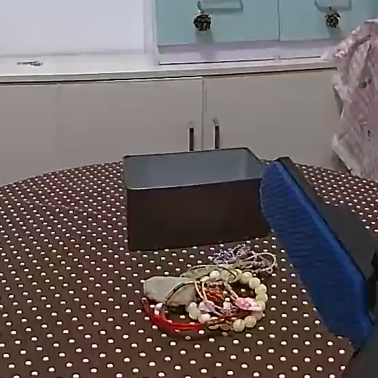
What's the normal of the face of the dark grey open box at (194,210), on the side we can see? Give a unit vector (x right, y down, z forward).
x=0.20, y=0.41, z=-0.89
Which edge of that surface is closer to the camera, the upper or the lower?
upper
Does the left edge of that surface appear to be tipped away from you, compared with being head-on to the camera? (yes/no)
no
